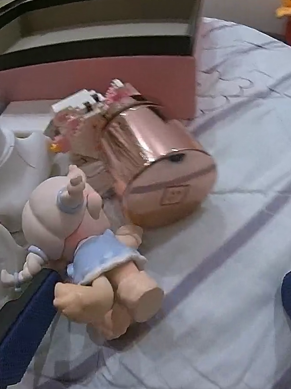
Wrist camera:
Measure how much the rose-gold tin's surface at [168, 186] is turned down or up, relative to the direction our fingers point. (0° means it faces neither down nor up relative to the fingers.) 24° down
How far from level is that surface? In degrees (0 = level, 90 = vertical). 80°
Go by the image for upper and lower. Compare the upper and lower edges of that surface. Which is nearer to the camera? the upper edge
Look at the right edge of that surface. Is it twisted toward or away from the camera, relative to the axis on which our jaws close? away from the camera
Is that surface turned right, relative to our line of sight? yes
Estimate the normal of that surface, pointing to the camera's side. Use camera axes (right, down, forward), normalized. [0.34, 0.57, -0.75]
